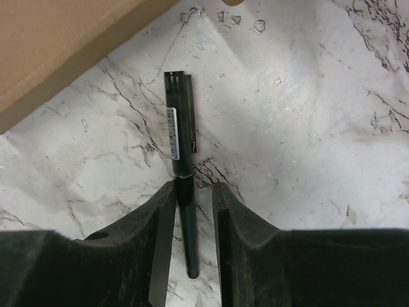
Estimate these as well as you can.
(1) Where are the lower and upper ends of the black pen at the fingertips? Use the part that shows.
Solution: x=193, y=278 and x=177, y=71
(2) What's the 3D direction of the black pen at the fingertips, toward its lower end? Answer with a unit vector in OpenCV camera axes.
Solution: [0.04, 0.93, 0.36]
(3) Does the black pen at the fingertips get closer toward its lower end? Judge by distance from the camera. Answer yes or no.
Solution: no
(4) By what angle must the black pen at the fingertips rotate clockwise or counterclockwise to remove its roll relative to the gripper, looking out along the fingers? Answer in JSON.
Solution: {"turn": "CW", "degrees": 3}
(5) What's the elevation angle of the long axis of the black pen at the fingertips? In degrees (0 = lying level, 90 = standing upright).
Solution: 2°
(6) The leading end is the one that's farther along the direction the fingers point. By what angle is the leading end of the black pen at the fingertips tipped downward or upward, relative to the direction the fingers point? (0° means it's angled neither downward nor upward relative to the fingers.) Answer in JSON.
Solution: {"direction": "up", "degrees": 61}
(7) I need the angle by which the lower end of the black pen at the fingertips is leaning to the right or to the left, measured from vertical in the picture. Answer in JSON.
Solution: {"direction": "right", "degrees": 4}
